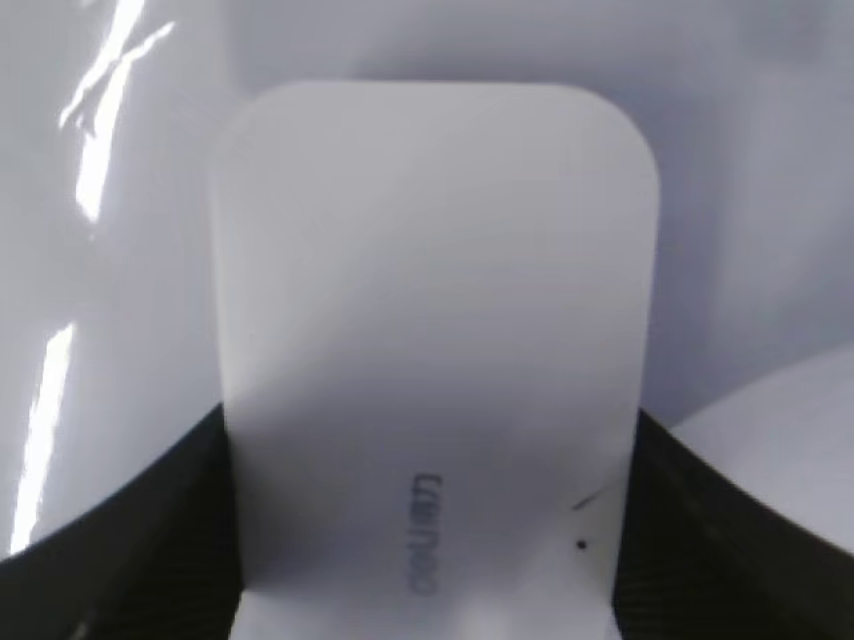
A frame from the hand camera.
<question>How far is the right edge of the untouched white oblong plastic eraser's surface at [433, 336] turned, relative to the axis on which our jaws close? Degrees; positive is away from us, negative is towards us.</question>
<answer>-7</answer>
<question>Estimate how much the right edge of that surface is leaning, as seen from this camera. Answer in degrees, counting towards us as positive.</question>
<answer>6</answer>
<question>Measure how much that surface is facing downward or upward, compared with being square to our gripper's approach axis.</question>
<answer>Up by 6°</answer>
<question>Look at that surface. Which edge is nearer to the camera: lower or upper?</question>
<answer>Upper</answer>
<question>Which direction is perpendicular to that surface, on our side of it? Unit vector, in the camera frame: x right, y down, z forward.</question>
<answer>[-0.10, 0.35, -0.93]</answer>
